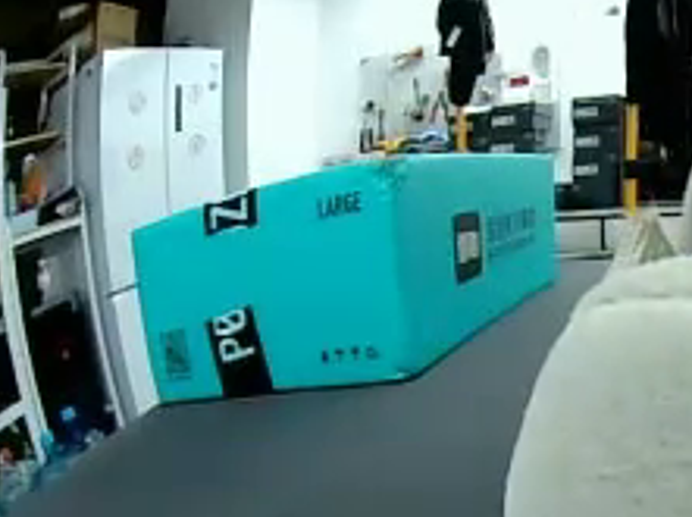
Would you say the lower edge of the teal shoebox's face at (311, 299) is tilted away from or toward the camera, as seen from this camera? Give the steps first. Normal (right, down, forward): x=-0.51, y=0.16, z=-0.84
Result: Away.
